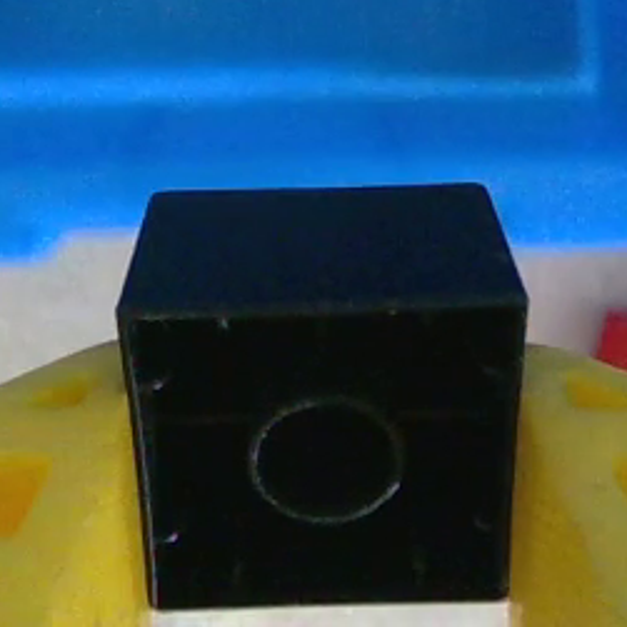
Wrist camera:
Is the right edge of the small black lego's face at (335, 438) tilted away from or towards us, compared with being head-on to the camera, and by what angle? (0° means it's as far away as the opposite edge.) Away by 2 degrees.
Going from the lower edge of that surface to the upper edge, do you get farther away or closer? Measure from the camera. Closer.
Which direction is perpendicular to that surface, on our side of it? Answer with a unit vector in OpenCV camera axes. x=0.01, y=0.52, z=-0.86
